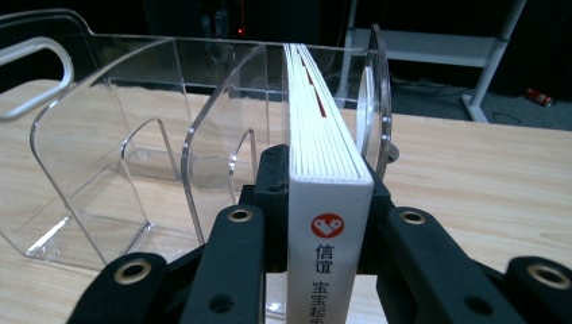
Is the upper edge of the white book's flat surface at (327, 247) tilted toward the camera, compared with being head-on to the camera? Yes
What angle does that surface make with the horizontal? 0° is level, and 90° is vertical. 77 deg
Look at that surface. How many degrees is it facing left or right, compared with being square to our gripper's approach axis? 1 deg right
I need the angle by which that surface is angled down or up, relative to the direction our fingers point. 9 deg down
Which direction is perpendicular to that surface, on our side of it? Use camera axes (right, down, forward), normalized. (0.02, 0.45, -0.89)
